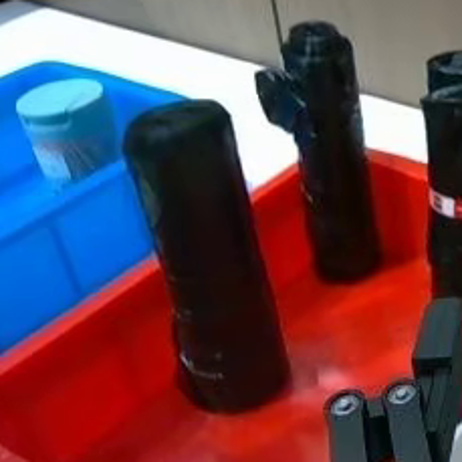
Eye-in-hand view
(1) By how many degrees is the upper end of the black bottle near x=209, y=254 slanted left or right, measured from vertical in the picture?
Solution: 12° left
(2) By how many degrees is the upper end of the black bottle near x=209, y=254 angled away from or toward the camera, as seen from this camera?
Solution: 36° toward
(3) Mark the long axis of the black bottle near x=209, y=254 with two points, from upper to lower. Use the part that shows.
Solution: x=177, y=103 and x=243, y=410
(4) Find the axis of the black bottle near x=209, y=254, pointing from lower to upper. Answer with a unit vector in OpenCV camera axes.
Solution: [-0.18, -0.82, -0.55]
